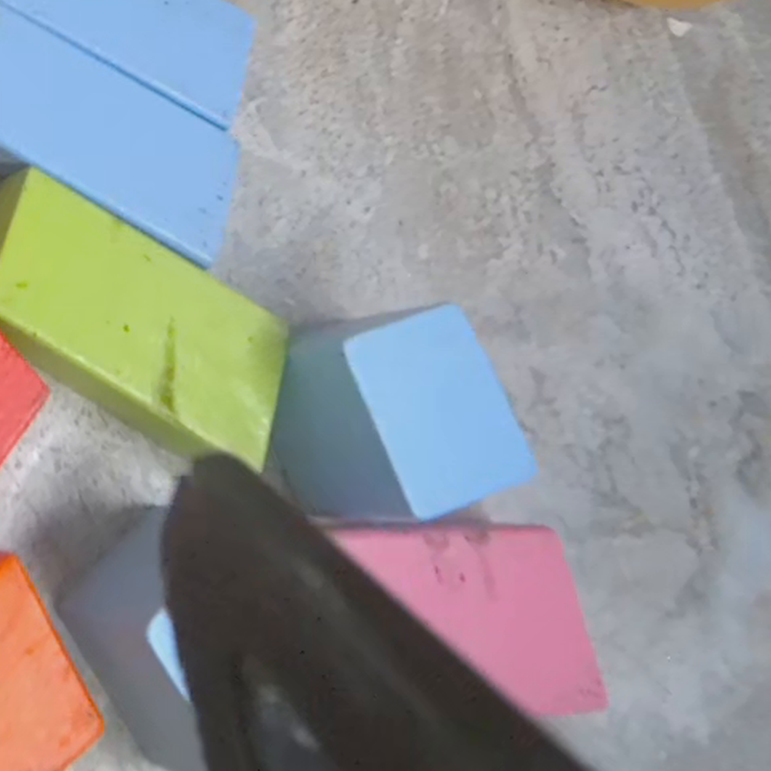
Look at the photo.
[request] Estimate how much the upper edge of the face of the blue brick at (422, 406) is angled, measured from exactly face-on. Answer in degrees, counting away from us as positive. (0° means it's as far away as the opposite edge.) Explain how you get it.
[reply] Normal (right, down, forward): (0.63, -0.11, -0.77)
Result: 8
